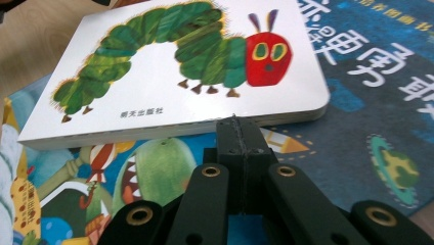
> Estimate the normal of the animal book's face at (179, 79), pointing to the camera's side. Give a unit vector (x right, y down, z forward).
x=-0.20, y=-0.51, z=-0.84
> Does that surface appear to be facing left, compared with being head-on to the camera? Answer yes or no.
yes
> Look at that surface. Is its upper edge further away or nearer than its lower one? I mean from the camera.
further away
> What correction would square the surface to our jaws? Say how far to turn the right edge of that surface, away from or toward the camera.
turn it away from the camera by 12°
